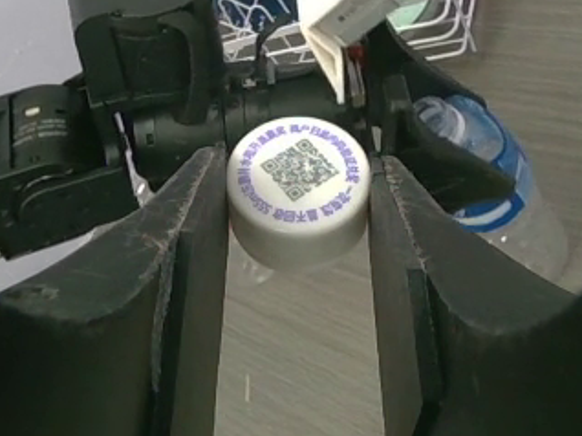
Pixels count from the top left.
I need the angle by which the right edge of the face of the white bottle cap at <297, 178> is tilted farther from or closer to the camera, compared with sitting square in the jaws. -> 2 deg farther
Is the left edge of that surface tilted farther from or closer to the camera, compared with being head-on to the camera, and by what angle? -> 1 deg closer
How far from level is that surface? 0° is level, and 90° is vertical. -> 34 deg
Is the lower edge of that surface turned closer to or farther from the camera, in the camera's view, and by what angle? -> 35 deg closer
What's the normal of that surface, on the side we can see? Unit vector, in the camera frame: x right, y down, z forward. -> x=0.01, y=-0.53, z=-0.85
